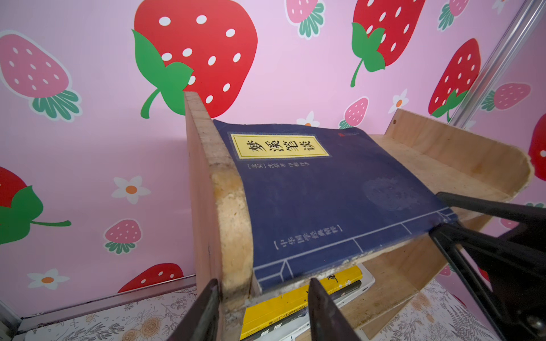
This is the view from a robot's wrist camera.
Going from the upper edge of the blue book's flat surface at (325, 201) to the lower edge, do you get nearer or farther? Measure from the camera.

Nearer

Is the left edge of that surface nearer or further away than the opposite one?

Nearer

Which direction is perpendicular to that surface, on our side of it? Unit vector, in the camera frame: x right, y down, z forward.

x=0.24, y=-0.74, z=-0.62

